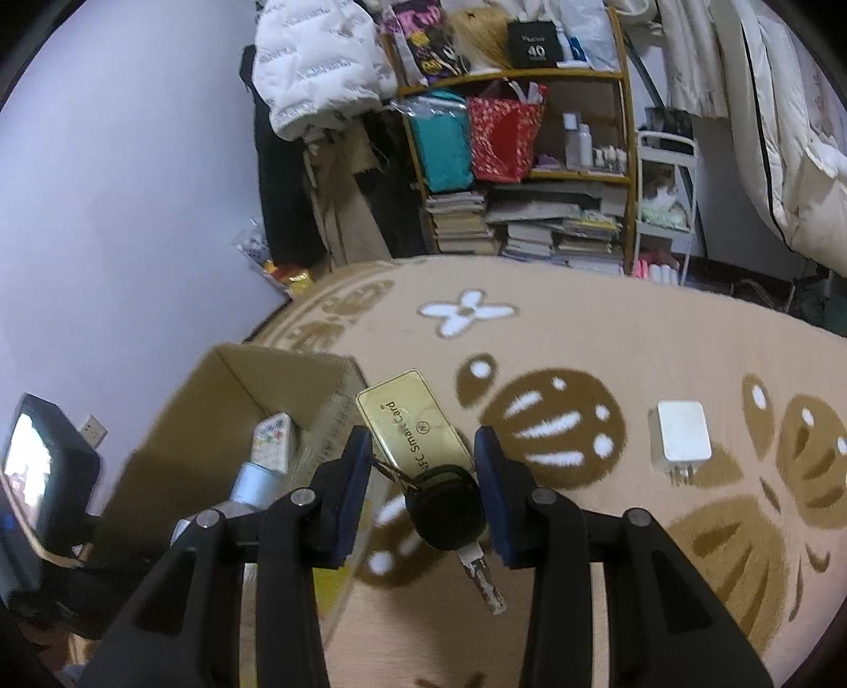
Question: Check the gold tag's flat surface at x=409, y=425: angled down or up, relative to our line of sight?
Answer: Up

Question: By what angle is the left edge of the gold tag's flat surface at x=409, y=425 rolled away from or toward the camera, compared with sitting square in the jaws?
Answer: Away by 2 deg

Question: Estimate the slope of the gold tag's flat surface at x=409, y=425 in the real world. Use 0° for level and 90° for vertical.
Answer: 15 deg

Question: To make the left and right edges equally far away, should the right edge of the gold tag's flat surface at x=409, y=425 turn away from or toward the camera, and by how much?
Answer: Turn it away from the camera by 4 deg

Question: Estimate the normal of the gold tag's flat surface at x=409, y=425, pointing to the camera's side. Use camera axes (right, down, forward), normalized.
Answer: (-0.02, -0.62, -0.79)

